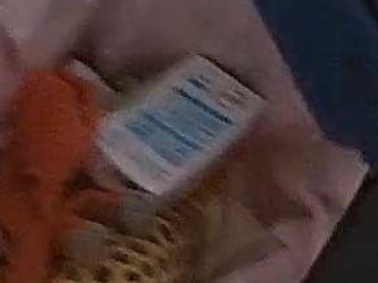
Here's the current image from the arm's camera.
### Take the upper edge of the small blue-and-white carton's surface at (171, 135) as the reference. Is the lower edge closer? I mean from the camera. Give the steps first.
Normal (right, down, forward): [0.22, -0.52, -0.83]
Result: Yes

